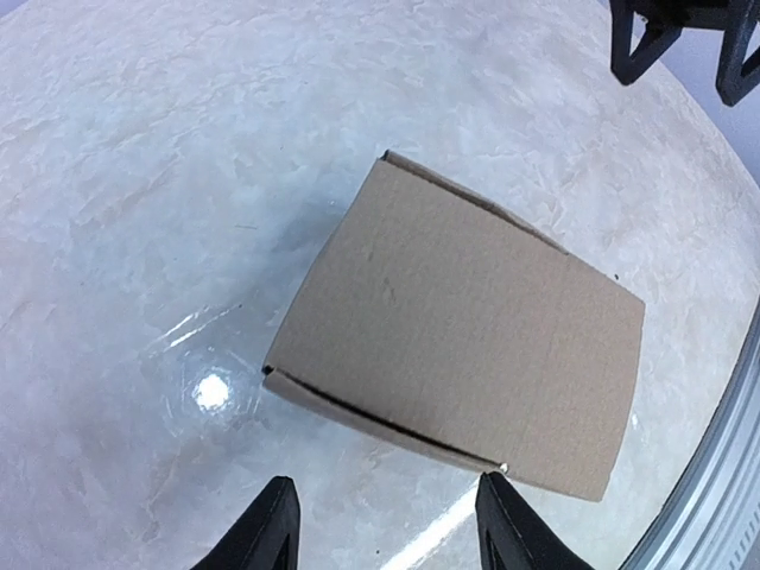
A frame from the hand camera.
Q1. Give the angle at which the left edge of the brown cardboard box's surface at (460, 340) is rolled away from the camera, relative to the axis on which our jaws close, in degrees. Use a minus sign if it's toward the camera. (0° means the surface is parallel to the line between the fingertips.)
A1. -12

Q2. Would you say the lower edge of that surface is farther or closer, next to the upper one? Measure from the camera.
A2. closer

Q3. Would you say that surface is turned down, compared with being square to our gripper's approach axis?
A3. no

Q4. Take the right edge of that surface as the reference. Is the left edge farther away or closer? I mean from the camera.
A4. closer

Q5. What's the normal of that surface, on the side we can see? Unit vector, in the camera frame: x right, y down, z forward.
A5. (0.20, -0.29, -0.94)

